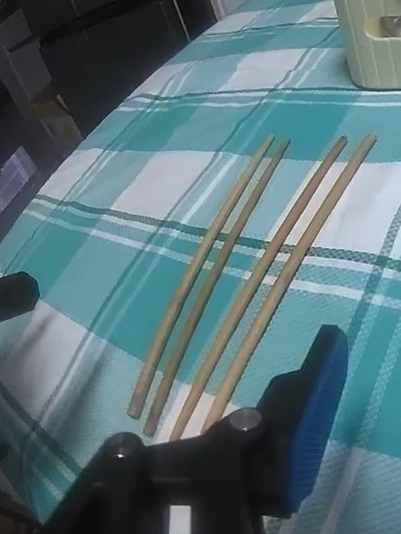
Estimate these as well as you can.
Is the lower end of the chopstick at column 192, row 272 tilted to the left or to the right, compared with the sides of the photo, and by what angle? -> 27 degrees left
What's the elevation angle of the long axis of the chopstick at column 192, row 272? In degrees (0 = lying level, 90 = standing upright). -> 1 degree
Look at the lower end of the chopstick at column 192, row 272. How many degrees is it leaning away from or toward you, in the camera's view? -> 29 degrees toward
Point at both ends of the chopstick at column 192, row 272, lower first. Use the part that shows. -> column 129, row 416 and column 270, row 134
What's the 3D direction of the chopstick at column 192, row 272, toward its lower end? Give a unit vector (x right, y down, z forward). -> x=-0.42, y=0.79, z=-0.44
